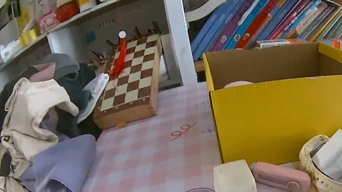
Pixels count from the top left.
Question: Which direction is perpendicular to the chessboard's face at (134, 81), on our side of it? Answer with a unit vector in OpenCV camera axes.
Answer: [-0.28, -0.66, -0.70]

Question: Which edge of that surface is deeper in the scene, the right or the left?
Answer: Left

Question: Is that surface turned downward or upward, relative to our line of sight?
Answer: Up

